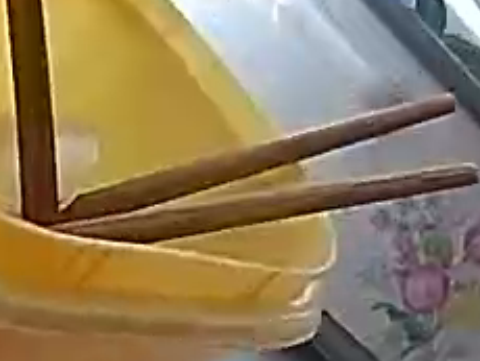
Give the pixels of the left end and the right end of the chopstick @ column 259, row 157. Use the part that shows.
column 60, row 216 and column 456, row 101

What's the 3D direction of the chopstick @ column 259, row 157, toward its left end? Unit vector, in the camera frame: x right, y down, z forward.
[-0.91, 0.27, -0.31]

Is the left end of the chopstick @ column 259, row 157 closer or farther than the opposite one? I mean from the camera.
Closer

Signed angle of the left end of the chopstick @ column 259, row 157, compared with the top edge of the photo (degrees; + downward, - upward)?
16

